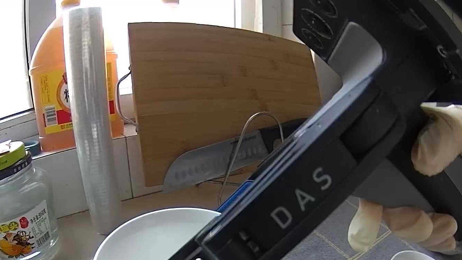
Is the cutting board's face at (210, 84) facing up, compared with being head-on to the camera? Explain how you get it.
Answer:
Normal (right, down, forward): (0.48, -0.15, -0.86)
Result: Yes.
